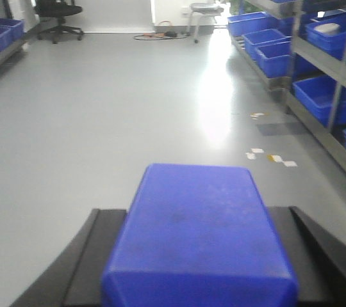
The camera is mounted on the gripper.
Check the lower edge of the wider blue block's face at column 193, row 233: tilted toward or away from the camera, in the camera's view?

toward the camera

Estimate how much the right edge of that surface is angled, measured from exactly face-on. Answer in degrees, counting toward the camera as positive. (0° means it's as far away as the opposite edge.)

-2

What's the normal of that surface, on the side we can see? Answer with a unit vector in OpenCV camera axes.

x=0.00, y=-0.89, z=-0.45

